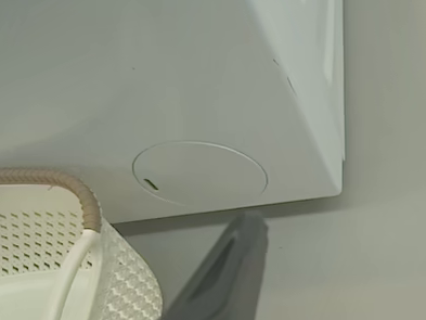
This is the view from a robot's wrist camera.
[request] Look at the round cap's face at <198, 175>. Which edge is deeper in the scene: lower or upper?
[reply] Lower.
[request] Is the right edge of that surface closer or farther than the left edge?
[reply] Closer.
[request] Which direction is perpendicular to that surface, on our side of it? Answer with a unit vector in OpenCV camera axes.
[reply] x=-0.11, y=0.85, z=-0.52
